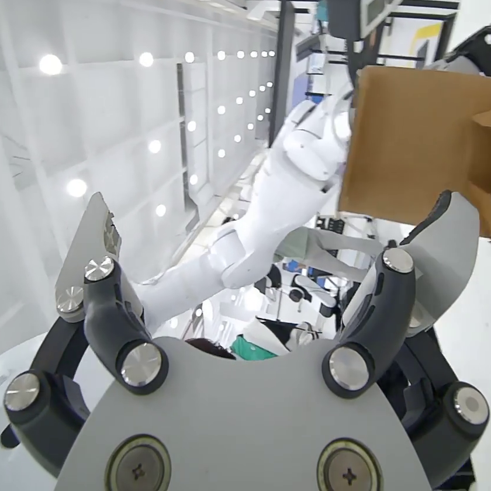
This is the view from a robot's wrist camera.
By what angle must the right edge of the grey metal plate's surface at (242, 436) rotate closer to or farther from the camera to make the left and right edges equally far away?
turn it farther from the camera by 1 deg
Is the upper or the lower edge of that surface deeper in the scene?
upper
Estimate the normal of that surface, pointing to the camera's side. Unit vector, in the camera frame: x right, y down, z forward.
x=-0.02, y=-0.68, z=-0.73
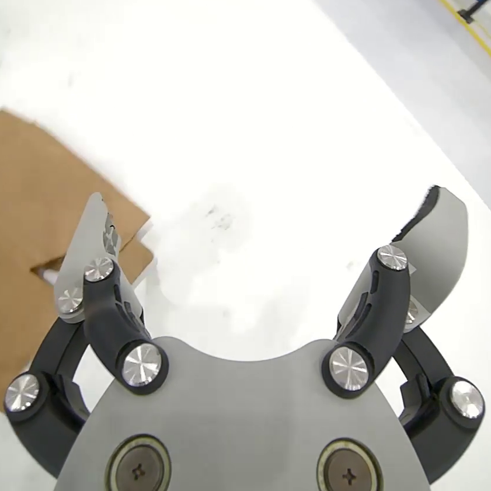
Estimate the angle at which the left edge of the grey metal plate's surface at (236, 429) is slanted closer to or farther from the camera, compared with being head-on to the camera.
farther by 1 deg
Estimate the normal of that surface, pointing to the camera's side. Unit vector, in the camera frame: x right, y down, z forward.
x=0.00, y=-0.58, z=-0.81
